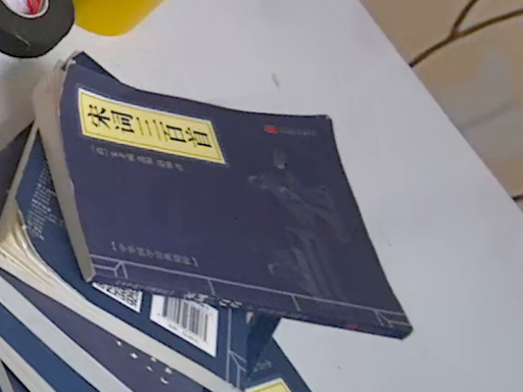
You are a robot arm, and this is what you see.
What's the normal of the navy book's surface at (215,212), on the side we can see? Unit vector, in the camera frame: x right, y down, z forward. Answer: [0.65, -0.50, -0.57]
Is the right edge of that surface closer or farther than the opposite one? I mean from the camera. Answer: Farther.
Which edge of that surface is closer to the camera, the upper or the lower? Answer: Lower.
